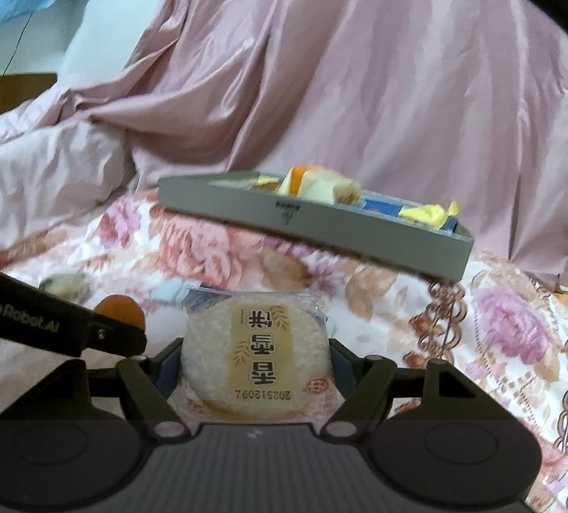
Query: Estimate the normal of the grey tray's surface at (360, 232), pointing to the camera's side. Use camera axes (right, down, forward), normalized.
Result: x=-0.45, y=0.40, z=-0.80
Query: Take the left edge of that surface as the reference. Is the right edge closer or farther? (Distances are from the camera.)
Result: Closer
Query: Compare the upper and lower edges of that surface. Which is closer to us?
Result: Upper
